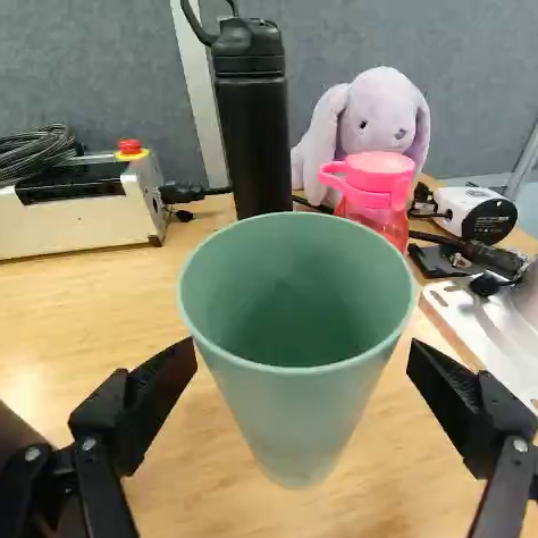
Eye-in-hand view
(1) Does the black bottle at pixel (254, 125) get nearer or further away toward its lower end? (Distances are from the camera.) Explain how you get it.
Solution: Ends: lower (263, 217); upper (242, 0)
Axis, upper to lower (right, down, forward): (0.07, 0.79, 0.60)
Result: further away
